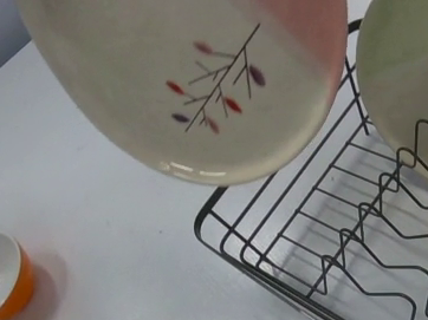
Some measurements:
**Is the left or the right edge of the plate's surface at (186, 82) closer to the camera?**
Right.

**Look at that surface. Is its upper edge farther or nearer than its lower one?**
Nearer.

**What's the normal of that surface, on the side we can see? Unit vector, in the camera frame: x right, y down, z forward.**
[-0.40, 0.49, -0.77]

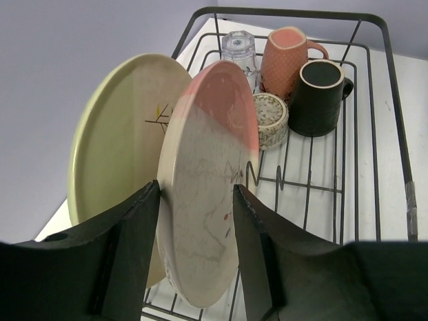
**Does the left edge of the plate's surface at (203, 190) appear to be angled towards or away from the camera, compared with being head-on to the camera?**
Towards.

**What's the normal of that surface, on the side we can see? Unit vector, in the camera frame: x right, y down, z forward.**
[0.93, 0.06, -0.37]

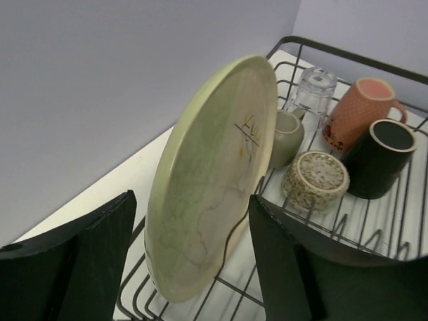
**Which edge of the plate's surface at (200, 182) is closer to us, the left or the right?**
Left.

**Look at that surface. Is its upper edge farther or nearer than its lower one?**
Nearer.

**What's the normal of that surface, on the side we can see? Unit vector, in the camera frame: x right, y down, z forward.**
[0.87, 0.26, -0.41]

